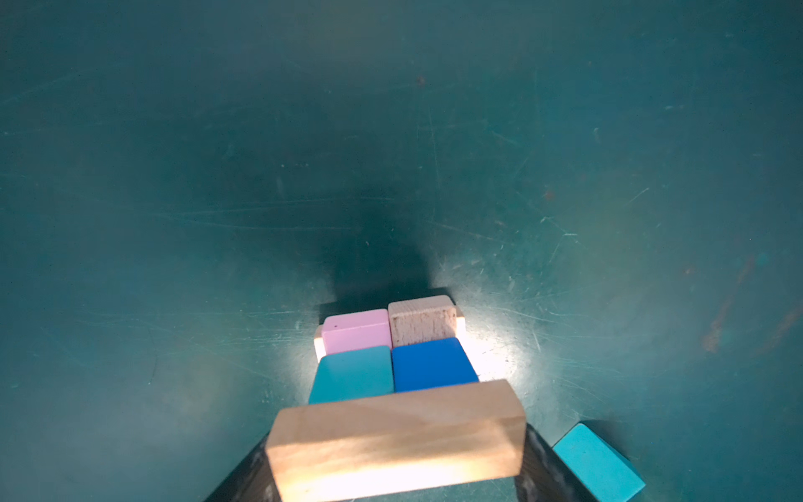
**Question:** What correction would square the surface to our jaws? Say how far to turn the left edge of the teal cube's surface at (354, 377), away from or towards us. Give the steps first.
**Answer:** Normal (right, down, forward): x=-0.10, y=-0.93, z=-0.35
Line between the fingertips: x=1.00, y=0.00, z=0.03
Result: Turn it 6° towards us.

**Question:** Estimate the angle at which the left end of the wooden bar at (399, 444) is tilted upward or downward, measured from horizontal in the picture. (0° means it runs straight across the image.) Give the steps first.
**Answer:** Ends: left (264, 462); right (528, 426)
Result: 8° down.

